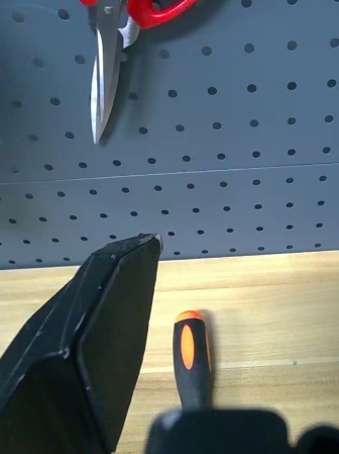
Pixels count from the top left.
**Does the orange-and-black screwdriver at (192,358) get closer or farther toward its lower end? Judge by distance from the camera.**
closer

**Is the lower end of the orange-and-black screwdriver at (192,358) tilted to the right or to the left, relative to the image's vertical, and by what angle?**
to the right by 5°

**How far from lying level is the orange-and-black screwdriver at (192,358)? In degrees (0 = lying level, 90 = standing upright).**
11°

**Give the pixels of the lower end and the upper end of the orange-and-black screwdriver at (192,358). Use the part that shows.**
(197,409) and (187,310)

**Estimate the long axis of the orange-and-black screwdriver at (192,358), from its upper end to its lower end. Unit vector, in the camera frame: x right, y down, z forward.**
[0.06, 0.82, -0.57]

